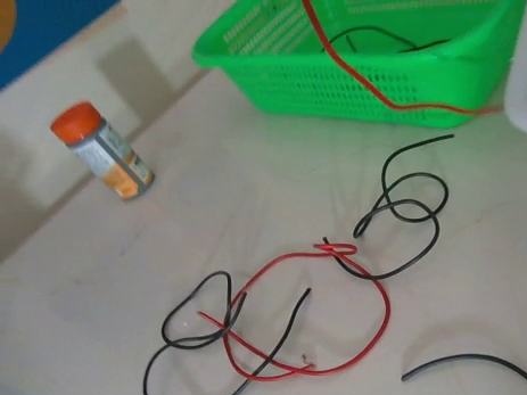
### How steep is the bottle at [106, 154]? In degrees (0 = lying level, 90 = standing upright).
88 degrees

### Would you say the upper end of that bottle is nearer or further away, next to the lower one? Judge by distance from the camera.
Nearer

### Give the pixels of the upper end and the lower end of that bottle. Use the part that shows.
[66, 111] and [142, 193]

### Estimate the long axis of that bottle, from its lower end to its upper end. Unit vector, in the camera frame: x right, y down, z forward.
[-0.47, -0.70, -0.53]

